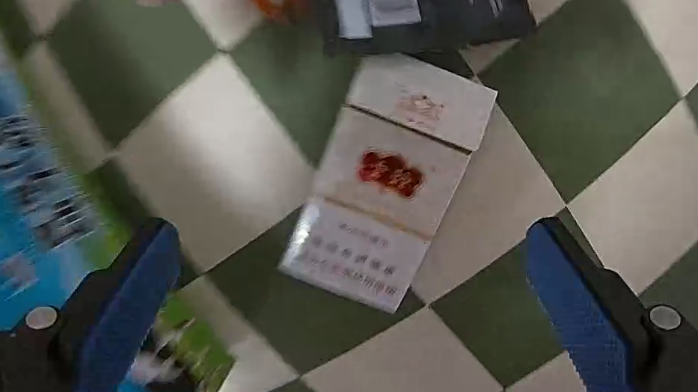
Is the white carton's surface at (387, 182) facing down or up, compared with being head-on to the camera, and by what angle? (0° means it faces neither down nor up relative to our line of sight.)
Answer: Down by 17°
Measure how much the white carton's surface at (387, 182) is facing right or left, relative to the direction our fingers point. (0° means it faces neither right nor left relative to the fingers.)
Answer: Left by 3°
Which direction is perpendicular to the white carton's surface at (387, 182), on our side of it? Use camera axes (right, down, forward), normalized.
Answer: (-0.04, 0.31, -0.95)
